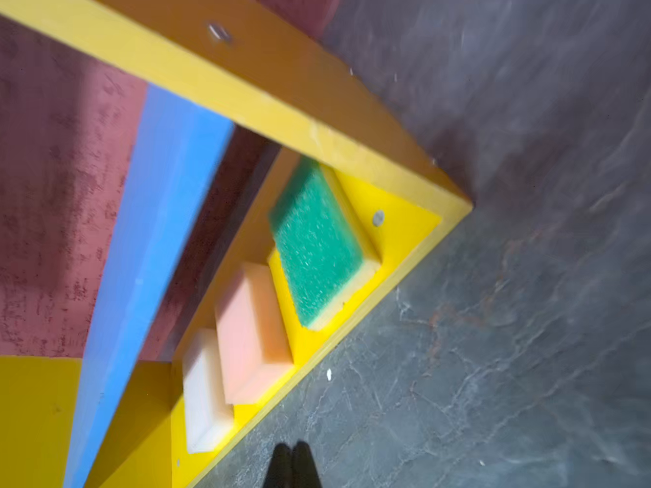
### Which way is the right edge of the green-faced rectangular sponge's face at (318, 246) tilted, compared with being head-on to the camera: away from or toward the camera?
Toward.

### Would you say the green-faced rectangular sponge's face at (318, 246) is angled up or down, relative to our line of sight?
Up.

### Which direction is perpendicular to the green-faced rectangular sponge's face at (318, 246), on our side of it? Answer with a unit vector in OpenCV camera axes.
(-0.75, -0.21, -0.62)

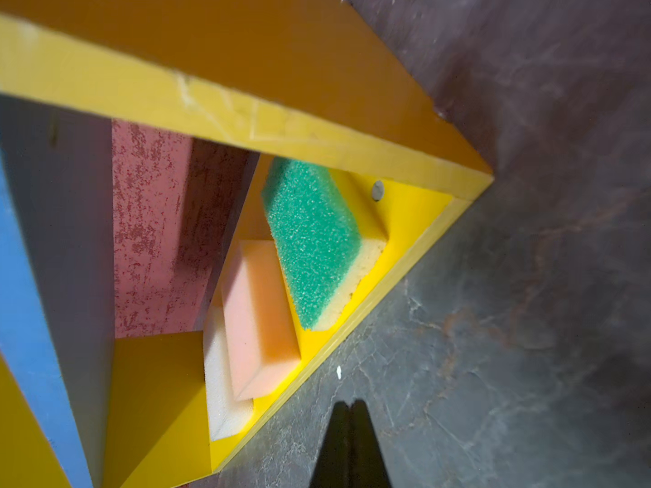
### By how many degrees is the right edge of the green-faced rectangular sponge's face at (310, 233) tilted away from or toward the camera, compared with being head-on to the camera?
Toward by 61 degrees.

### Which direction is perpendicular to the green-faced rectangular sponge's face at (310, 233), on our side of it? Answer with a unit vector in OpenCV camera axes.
(-0.85, -0.03, -0.53)

